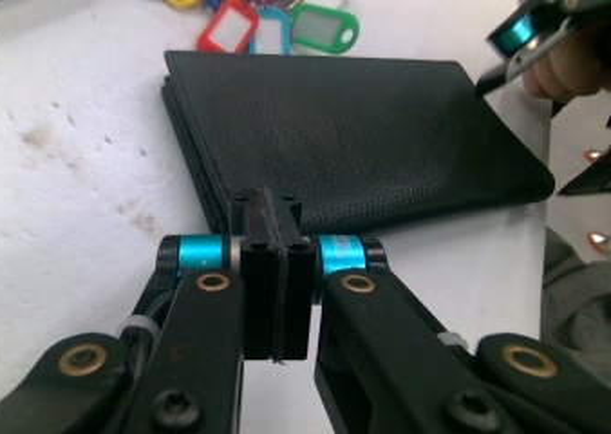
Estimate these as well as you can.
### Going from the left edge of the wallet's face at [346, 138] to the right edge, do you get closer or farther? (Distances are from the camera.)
farther

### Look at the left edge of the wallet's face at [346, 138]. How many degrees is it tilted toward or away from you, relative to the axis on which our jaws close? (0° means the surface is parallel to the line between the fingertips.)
16° toward

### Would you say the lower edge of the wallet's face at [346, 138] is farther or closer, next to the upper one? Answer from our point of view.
closer

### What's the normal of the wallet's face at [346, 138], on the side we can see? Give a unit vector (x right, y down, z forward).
x=0.43, y=-0.49, z=-0.76

